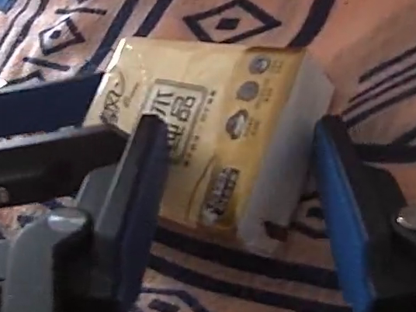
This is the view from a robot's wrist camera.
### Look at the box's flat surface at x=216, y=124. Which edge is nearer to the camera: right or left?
Right.

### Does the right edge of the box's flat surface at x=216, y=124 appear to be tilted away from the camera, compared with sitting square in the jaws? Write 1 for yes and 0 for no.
0

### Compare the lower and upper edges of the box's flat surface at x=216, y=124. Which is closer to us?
Lower.

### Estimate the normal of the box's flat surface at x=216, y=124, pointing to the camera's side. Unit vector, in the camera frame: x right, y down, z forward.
x=-0.55, y=-0.15, z=-0.82

